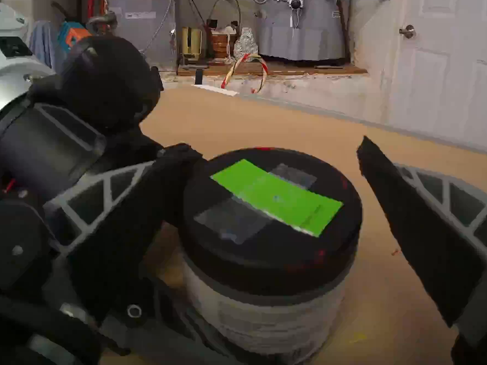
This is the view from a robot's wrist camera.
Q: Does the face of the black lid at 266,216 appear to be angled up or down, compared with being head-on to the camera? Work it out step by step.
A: Normal (right, down, forward): [0.01, -0.74, -0.67]
Result: Up
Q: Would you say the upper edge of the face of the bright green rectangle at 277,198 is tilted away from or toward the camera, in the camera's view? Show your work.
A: Normal (right, down, forward): [0.01, -0.76, -0.65]
Result: Away from the camera
